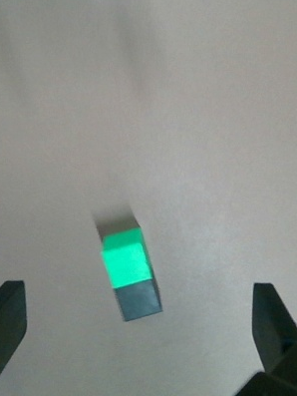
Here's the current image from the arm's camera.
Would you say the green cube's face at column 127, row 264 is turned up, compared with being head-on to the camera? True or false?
false
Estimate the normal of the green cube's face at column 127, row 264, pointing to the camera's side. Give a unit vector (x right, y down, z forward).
[0.03, 0.32, -0.95]
